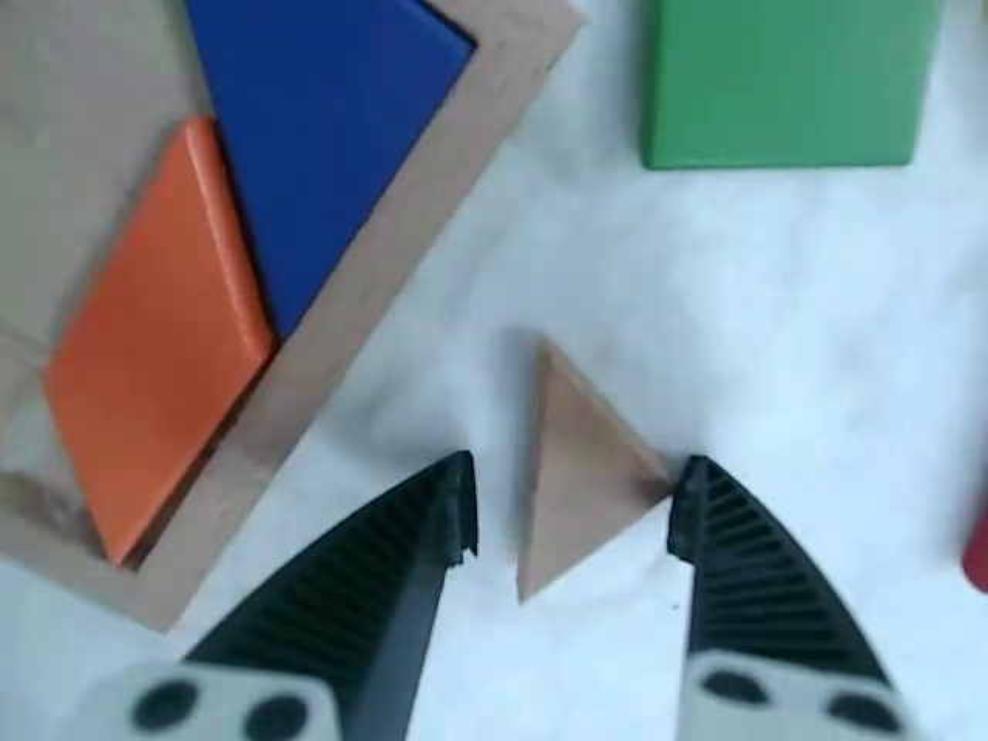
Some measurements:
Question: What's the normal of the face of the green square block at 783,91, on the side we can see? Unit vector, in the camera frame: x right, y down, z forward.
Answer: (-0.02, 0.35, -0.94)

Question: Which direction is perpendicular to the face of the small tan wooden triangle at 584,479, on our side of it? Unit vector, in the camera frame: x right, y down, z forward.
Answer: (0.02, 0.35, -0.94)

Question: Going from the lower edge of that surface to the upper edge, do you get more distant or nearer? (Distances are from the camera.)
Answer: nearer

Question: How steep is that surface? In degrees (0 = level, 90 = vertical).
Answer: 3 degrees

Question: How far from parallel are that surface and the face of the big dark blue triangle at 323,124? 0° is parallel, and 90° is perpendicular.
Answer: 3 degrees

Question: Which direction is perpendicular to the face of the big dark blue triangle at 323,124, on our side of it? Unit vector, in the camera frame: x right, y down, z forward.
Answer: (-0.03, 0.36, -0.93)

